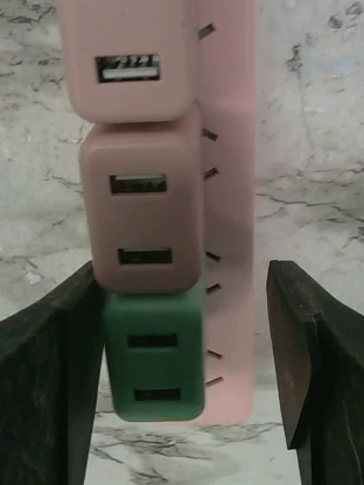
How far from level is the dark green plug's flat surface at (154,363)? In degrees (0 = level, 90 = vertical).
1 deg.

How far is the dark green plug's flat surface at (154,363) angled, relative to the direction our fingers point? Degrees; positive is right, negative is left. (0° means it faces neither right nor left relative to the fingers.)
1

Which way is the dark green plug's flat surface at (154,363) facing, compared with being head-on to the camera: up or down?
Down.

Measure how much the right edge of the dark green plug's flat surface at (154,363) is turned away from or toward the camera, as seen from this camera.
5 deg toward the camera.

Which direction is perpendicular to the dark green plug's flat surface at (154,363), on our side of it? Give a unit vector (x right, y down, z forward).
x=-0.03, y=0.47, z=-0.88

